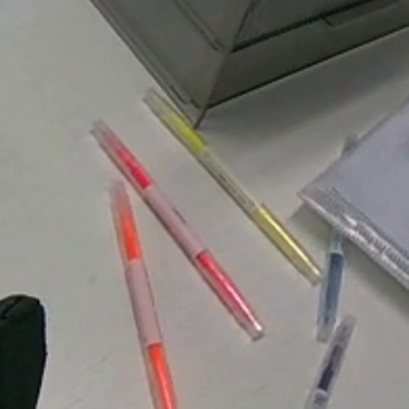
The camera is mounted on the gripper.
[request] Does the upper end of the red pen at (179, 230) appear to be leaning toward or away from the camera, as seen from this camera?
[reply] Away
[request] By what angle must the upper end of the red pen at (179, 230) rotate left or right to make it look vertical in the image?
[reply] Turn it right by 38°
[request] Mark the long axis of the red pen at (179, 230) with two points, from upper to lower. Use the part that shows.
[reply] (95, 122) and (261, 335)
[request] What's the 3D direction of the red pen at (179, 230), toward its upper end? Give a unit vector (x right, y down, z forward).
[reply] x=-0.58, y=-0.73, z=0.35
